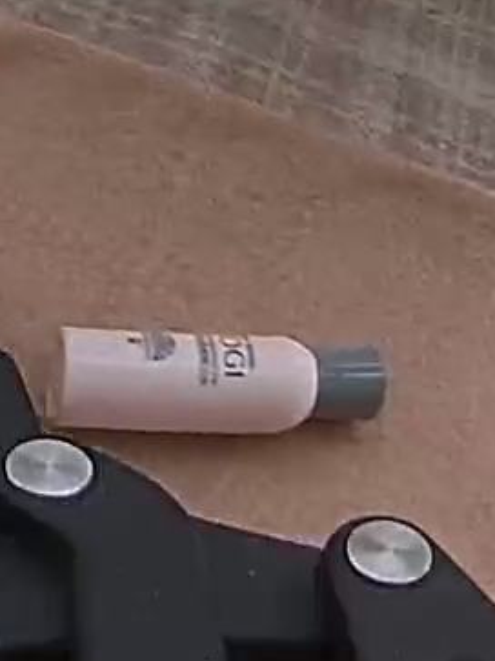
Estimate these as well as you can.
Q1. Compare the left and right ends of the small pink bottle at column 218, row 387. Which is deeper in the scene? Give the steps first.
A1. Ends: right column 385, row 387; left column 49, row 380
Axis, left to right (right, down, forward): (0.93, 0.05, 0.37)
Result: The right end.

